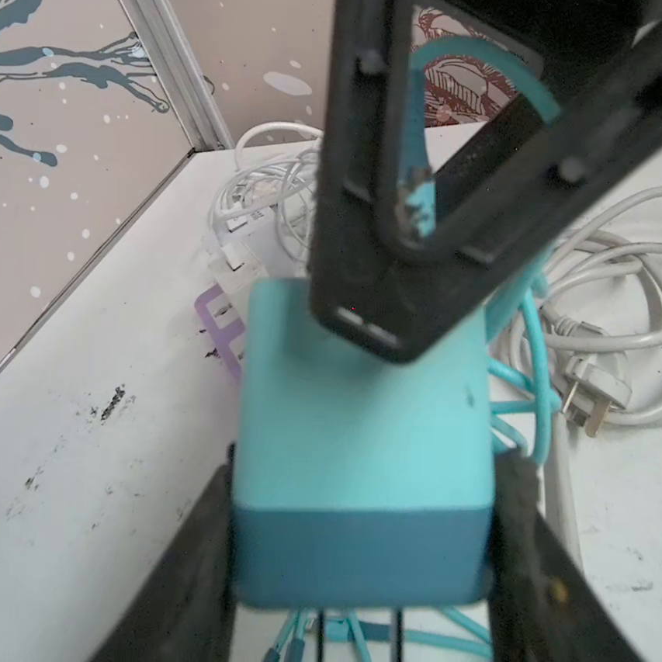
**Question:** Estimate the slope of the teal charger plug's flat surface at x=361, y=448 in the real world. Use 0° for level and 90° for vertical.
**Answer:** 45 deg.

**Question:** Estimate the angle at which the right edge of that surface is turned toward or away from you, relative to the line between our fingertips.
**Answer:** Away by 2 deg.

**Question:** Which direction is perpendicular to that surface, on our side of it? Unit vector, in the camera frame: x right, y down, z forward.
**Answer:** x=-0.01, y=-0.03, z=-1.00

